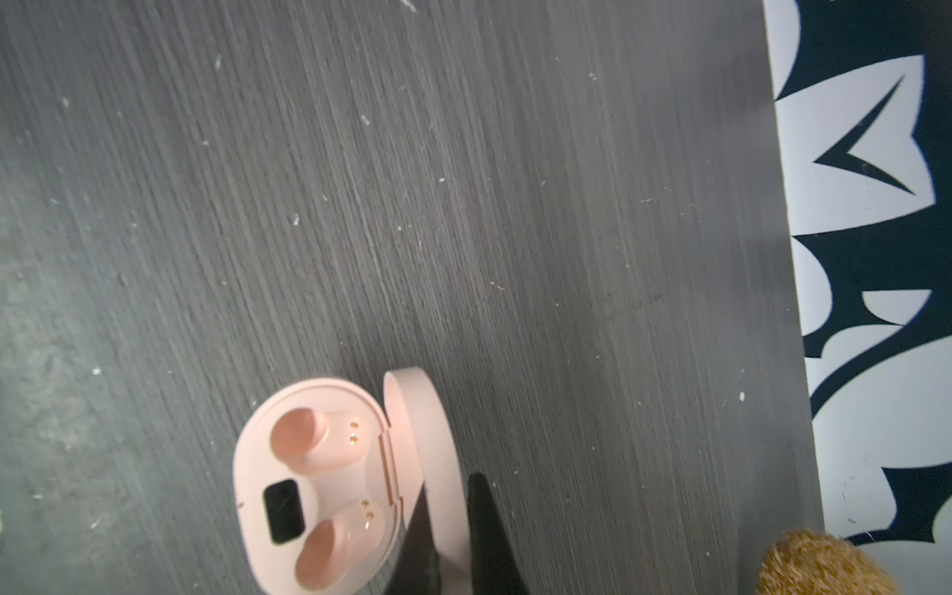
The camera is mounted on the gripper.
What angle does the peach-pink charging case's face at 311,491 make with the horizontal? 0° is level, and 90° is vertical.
7°
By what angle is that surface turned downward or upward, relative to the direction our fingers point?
33° upward
